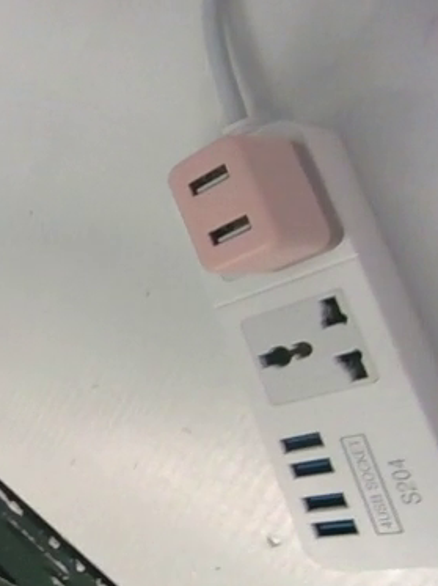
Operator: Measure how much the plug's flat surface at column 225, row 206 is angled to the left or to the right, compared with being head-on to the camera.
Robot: to the left by 27 degrees
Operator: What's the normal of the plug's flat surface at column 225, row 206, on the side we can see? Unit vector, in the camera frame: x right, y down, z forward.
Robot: (-0.45, 0.03, -0.89)
